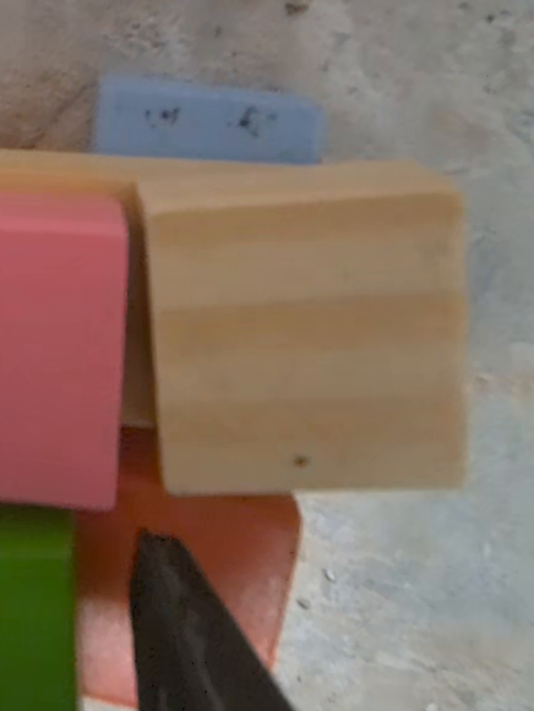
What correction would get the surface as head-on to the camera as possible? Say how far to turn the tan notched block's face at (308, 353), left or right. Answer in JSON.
{"turn": "left", "degrees": 16}

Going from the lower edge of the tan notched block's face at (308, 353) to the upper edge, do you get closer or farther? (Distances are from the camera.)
closer

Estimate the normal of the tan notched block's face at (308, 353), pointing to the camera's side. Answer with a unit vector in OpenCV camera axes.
x=0.21, y=0.38, z=-0.90

